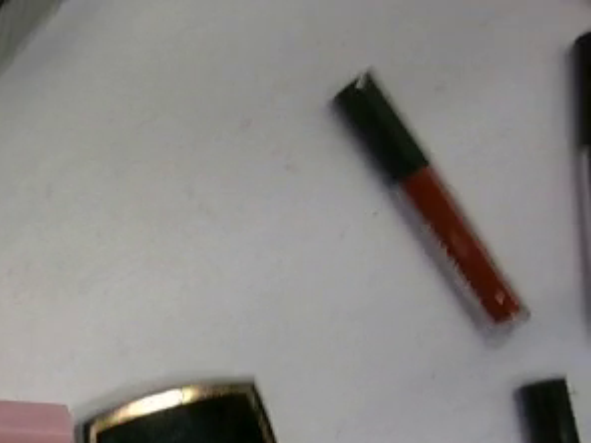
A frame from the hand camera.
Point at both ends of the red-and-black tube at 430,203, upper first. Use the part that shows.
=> 350,83 and 511,324
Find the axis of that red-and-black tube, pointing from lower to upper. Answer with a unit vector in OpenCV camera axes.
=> (-0.57, -0.82, -0.10)
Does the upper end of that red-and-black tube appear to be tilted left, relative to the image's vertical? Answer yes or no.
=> Yes
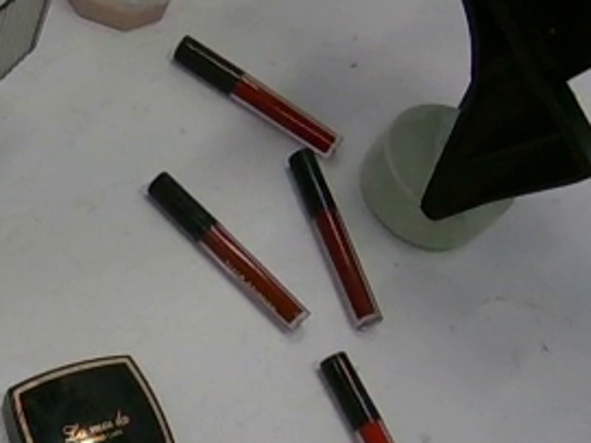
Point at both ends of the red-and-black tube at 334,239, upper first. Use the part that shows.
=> 296,152 and 370,325
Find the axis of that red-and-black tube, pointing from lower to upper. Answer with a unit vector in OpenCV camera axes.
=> (-0.38, -0.83, 0.41)
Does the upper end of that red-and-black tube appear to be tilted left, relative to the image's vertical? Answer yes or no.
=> Yes
